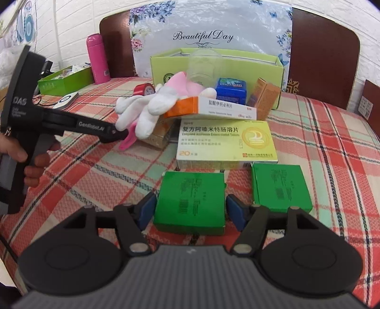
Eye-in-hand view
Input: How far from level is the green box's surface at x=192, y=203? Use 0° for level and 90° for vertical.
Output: 3 deg
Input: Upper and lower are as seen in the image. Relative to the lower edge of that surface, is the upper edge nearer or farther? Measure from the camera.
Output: farther
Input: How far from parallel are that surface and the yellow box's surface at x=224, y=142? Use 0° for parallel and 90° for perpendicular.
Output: 10 deg
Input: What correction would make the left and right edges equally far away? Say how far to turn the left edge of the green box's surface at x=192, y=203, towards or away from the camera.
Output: turn it 1 deg towards the camera
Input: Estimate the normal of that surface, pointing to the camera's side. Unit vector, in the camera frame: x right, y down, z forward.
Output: (-0.03, -0.71, -0.70)
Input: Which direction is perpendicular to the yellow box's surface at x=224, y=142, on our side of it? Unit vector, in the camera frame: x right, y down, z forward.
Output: (-0.05, -0.58, -0.82)
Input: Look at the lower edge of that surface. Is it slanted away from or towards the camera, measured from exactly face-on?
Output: towards the camera
